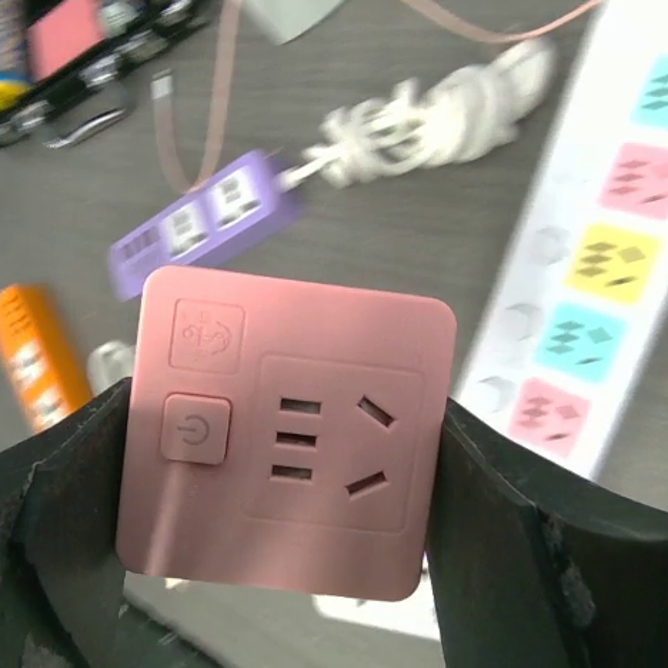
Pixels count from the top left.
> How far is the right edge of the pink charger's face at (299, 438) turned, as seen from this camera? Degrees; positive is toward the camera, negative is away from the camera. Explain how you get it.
Normal (right, down, forward): [0.05, 0.08, -1.00]
Result: 0
